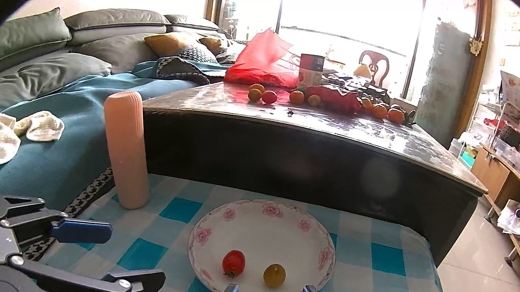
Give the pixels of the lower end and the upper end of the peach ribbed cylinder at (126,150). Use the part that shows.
(136,208) and (122,91)
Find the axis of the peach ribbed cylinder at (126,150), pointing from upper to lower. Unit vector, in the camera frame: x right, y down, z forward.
x=-0.13, y=0.92, z=0.36
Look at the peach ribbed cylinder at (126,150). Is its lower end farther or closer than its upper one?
Farther
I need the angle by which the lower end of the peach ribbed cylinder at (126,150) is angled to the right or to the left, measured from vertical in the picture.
7° right
